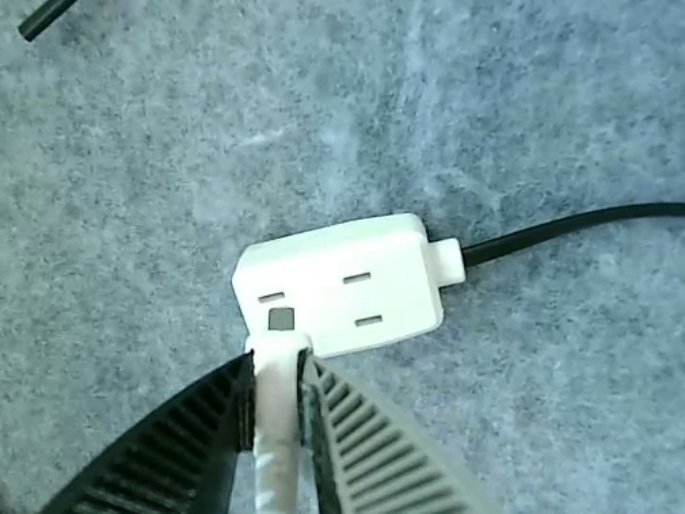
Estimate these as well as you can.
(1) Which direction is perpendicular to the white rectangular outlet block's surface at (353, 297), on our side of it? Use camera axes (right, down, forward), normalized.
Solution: [-0.08, 0.25, -0.96]
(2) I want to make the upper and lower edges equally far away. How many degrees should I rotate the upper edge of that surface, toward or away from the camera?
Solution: turn it 19° away from the camera
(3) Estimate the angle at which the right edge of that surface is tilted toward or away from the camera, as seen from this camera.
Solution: 4° toward
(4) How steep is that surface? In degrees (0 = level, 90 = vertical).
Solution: 4°
